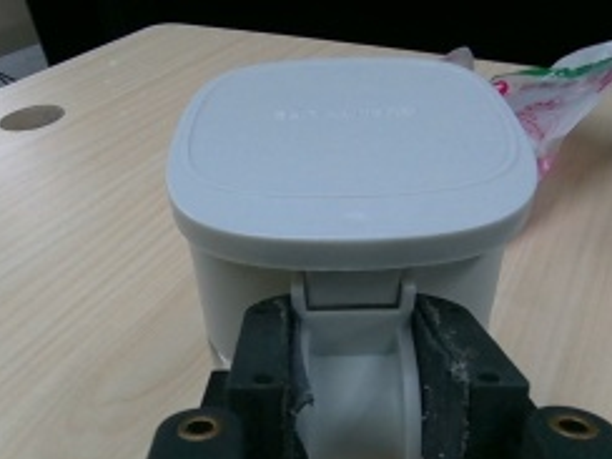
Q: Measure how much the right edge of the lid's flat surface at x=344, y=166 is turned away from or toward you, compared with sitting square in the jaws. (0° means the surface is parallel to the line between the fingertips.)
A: Toward by 2 degrees.
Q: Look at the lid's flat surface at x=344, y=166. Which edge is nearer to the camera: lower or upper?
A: Lower.
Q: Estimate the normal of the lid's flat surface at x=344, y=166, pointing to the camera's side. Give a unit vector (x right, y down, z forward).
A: [-0.04, -0.74, -0.67]
